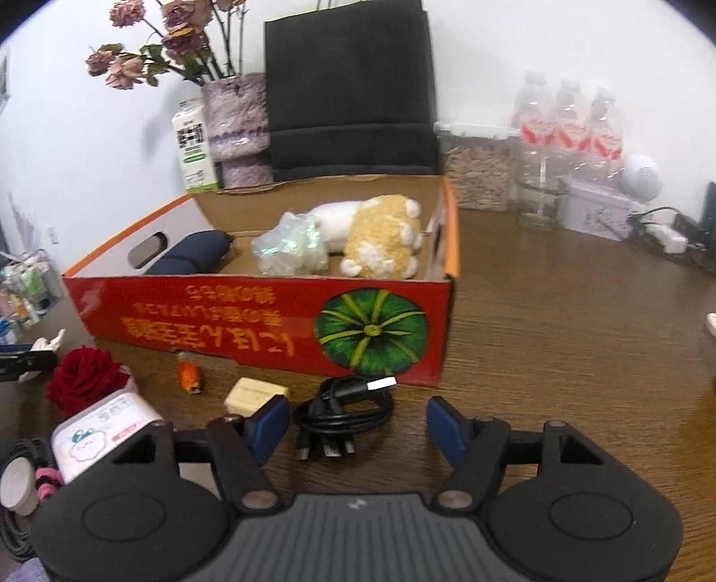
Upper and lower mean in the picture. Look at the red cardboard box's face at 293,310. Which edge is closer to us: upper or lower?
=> Upper.
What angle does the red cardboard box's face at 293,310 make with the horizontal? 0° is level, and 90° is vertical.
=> 88 degrees.
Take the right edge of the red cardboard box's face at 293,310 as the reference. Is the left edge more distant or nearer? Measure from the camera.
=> More distant.
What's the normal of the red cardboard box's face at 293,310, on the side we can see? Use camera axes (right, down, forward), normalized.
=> [-0.21, 0.55, -0.81]
